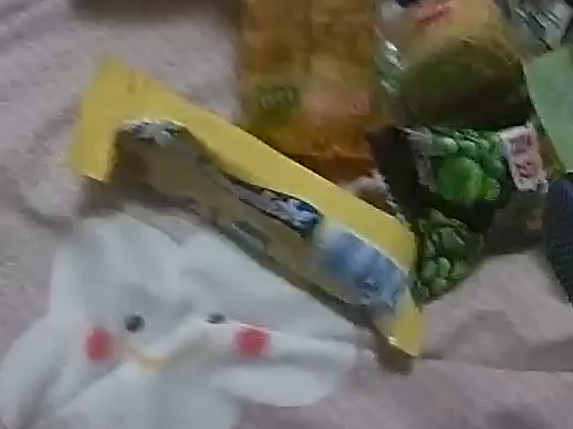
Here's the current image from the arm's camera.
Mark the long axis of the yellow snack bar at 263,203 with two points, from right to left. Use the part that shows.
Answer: 447,307 and 85,87
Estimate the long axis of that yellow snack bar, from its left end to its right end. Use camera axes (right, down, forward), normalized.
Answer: (0.85, 0.52, 0.09)
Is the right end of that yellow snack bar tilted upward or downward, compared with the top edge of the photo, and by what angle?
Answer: 31 degrees down
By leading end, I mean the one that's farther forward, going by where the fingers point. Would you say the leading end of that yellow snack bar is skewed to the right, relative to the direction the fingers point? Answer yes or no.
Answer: no
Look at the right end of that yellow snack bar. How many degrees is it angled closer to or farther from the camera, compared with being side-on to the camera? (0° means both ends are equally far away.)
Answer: 3 degrees farther
